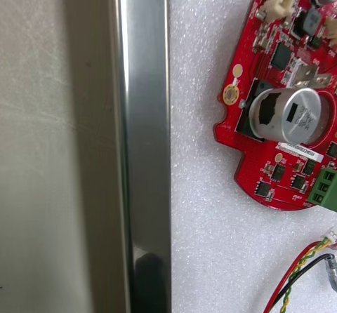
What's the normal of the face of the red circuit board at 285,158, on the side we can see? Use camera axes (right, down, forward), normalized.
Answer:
x=0.39, y=0.04, z=-0.92
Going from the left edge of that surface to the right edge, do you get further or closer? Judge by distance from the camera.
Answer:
Further.
